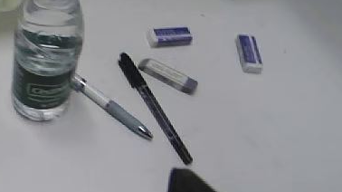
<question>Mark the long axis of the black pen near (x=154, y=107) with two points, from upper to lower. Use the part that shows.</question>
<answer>(x=120, y=54) and (x=190, y=163)</answer>
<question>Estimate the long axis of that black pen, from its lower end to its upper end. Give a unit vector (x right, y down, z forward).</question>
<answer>x=-0.51, y=-0.77, z=0.37</answer>
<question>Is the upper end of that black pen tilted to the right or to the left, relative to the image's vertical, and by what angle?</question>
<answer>To the left by 33°.</answer>
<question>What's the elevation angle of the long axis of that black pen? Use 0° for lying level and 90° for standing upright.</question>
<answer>1°.</answer>
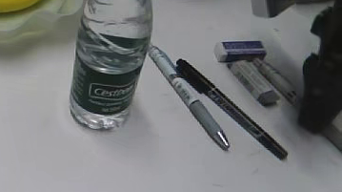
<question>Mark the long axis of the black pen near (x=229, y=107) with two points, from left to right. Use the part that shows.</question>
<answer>(x=176, y=61) and (x=286, y=157)</answer>
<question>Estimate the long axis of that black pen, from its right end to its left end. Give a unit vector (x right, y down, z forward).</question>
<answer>x=-0.68, y=-0.66, z=0.33</answer>
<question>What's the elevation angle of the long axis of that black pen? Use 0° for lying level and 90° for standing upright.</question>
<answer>3°.</answer>
